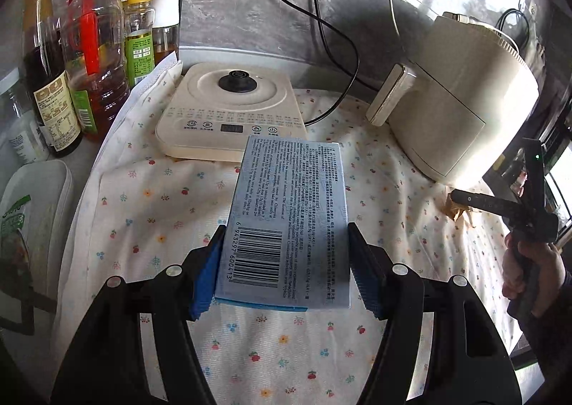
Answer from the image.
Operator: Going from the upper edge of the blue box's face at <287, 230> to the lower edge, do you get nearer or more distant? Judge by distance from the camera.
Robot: Nearer.
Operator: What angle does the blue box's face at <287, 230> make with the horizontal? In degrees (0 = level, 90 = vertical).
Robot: 9 deg.
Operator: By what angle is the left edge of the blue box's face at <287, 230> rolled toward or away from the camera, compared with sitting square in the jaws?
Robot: 5 deg toward the camera.
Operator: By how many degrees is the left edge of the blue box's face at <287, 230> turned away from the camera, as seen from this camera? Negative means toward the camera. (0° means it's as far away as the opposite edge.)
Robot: -6
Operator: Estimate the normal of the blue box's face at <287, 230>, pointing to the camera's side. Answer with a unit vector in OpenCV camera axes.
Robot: (0.10, -0.50, -0.86)
